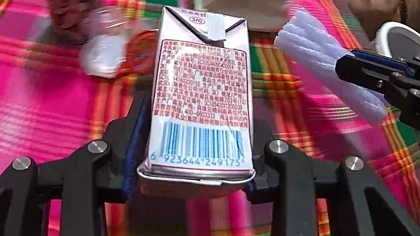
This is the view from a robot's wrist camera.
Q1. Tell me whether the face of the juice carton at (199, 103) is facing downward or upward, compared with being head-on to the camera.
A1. up

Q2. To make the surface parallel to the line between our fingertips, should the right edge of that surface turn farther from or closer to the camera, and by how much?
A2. turn it 6 degrees closer to the camera

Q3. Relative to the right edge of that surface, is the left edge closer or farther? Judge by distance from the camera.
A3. closer

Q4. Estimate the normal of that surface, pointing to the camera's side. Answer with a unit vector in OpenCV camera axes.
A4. (0.18, -0.28, -0.94)

